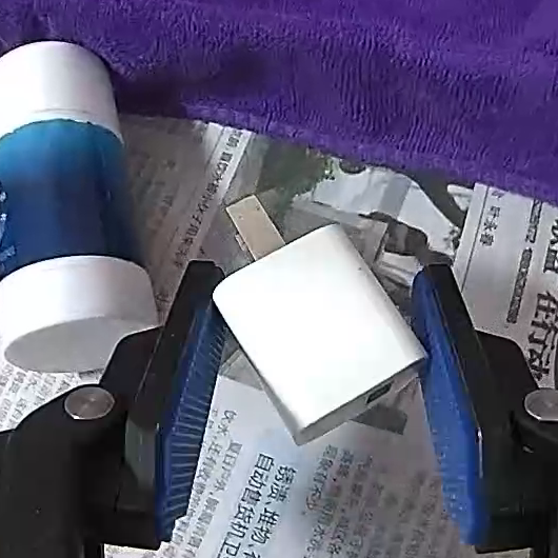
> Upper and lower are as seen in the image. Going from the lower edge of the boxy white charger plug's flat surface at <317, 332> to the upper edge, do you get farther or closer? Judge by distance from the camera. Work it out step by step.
Normal (right, down, forward): (-0.18, -0.25, -0.95)
Result: Farther
